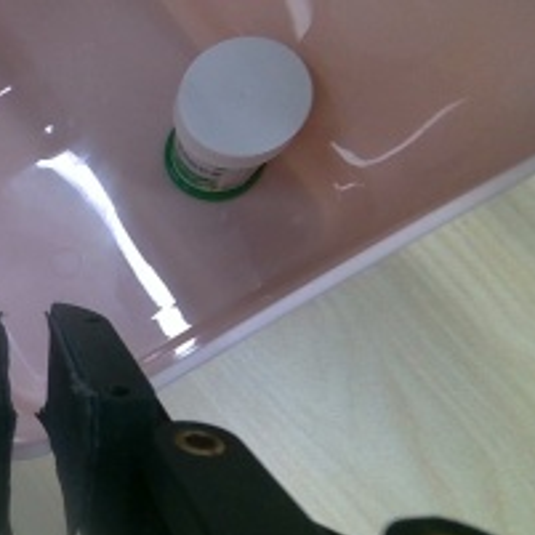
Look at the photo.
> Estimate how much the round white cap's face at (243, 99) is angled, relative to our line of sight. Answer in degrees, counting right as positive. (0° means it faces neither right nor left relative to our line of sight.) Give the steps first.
Normal (right, down, forward): x=0.23, y=-0.20, z=-0.95
Result: 11
